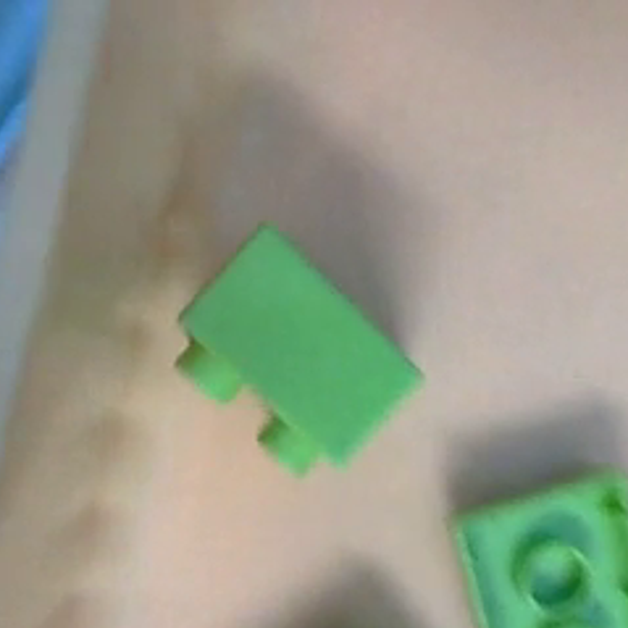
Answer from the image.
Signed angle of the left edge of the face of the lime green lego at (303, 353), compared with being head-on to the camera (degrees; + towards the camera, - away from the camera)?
0
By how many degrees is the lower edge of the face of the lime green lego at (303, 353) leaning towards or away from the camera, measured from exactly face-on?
0°
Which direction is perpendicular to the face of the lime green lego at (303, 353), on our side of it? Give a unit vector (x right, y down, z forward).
[0.01, -0.04, -1.00]
